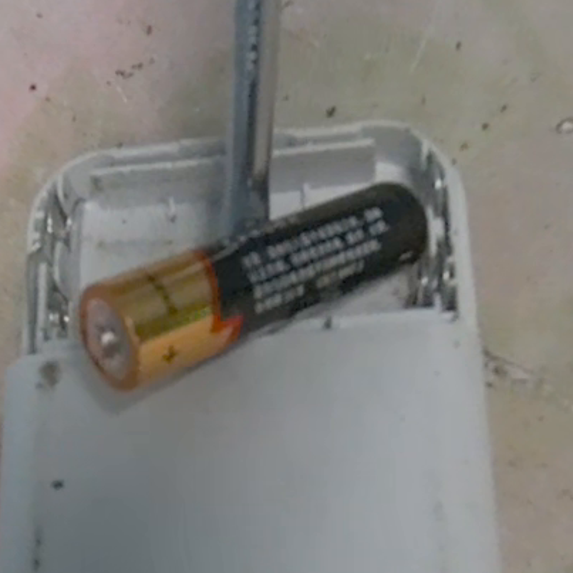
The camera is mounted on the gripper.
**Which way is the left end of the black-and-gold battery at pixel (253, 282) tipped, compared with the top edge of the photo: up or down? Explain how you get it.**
Ends: left (86, 355); right (424, 208)
Result: down

